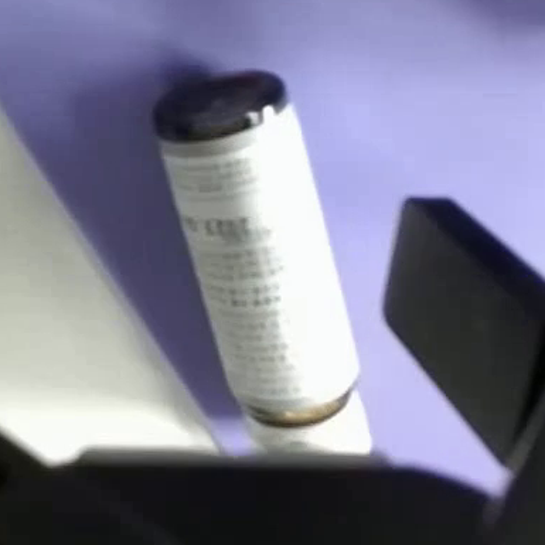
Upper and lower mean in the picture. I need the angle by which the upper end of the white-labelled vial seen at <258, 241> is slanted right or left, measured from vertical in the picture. 13° left
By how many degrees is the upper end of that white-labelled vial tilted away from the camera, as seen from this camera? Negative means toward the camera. -27
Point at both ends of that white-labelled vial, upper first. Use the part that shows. <218, 67> and <300, 427>
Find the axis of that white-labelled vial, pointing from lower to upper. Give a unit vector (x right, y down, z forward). (-0.17, -0.87, -0.46)
